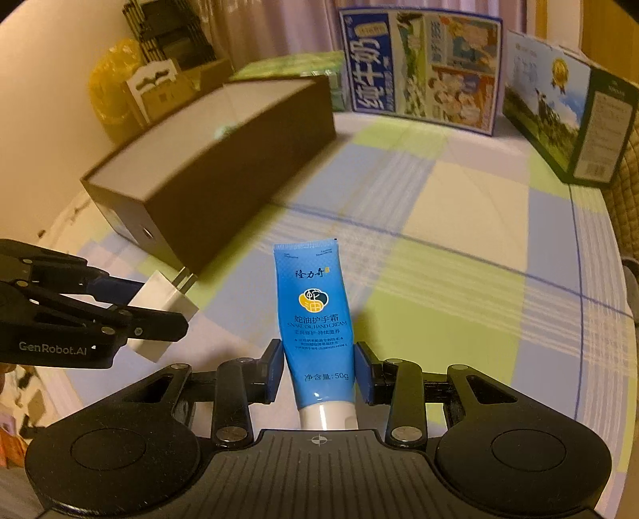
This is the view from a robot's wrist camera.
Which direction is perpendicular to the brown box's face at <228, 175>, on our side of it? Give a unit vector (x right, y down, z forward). [0.85, 0.31, -0.42]
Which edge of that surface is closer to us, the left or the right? left
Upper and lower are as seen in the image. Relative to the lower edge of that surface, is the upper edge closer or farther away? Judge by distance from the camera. closer
